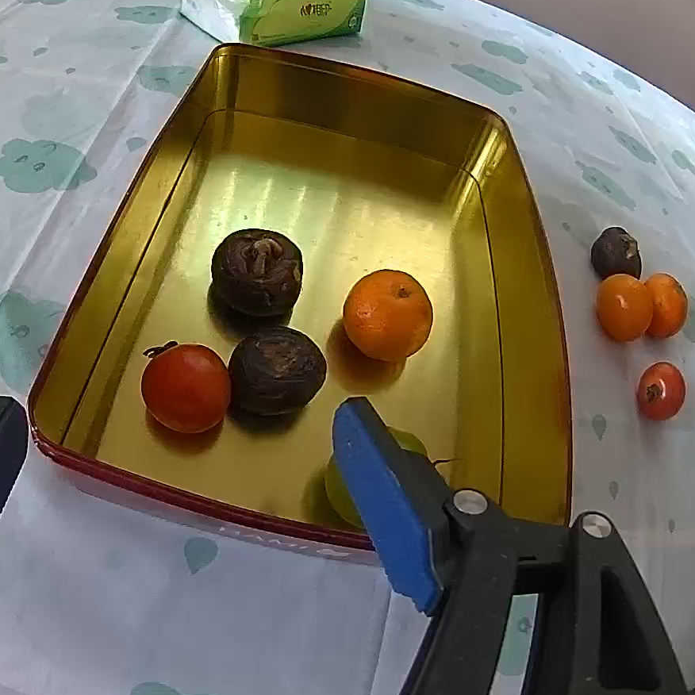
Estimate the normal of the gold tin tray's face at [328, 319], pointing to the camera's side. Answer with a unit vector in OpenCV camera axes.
(0.29, -0.47, -0.83)

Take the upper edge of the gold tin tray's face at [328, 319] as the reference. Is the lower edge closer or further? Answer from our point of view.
Closer

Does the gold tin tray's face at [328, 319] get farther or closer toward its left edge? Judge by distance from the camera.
Closer

